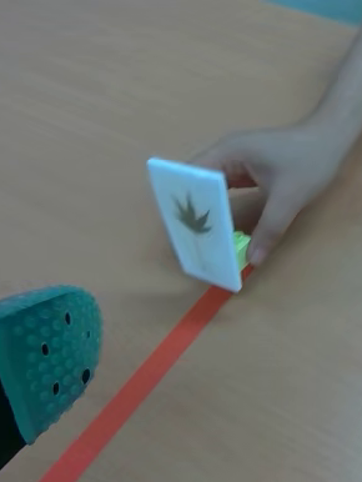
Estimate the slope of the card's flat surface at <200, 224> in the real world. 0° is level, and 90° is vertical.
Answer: 77°
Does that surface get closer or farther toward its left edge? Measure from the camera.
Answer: Farther
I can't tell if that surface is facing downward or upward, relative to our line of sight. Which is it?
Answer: Down
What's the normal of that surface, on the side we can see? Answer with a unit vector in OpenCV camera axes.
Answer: x=-0.60, y=0.56, z=-0.57
